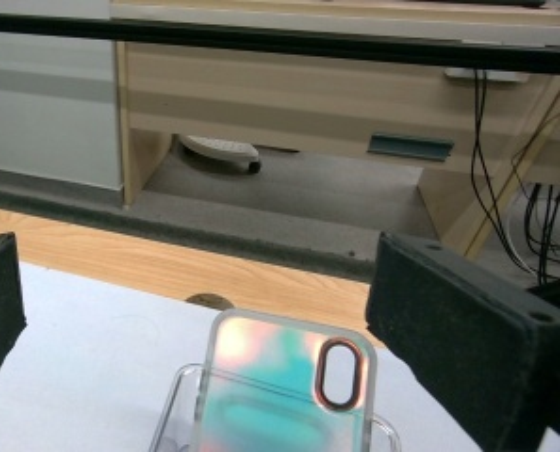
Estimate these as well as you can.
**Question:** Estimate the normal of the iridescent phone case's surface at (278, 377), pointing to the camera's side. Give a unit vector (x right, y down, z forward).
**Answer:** (0.10, -0.18, -0.98)

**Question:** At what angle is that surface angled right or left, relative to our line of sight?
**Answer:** 5 degrees right.

